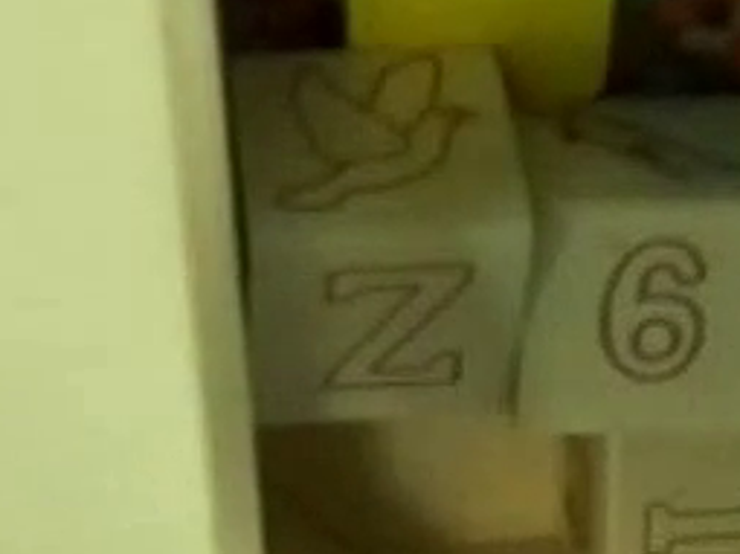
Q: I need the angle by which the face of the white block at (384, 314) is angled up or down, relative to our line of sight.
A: down by 28°
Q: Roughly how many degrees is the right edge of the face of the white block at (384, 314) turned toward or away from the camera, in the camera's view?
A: away by 7°
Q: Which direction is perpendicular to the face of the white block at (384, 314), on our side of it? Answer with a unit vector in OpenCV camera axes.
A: [0.10, 0.45, -0.89]
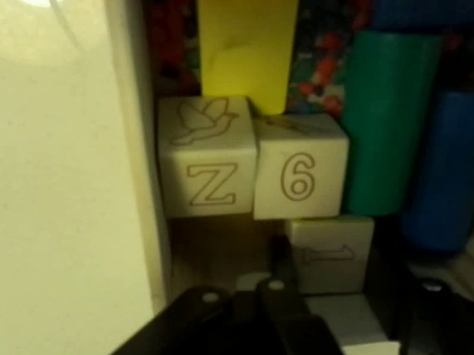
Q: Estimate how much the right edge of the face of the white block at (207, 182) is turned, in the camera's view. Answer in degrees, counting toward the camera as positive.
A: -8
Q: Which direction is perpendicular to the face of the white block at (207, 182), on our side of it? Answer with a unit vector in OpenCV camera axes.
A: [0.18, 0.49, -0.85]
